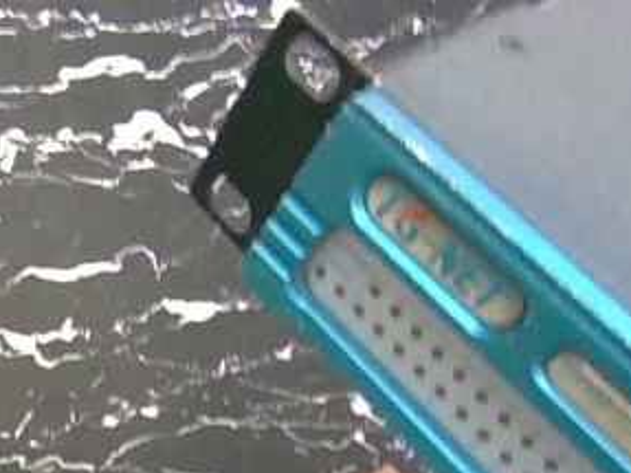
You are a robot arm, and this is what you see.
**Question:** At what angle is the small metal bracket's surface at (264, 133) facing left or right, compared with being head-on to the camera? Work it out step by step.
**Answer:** Normal (right, down, forward): [-0.70, 0.19, -0.69]
Result: left by 47 degrees

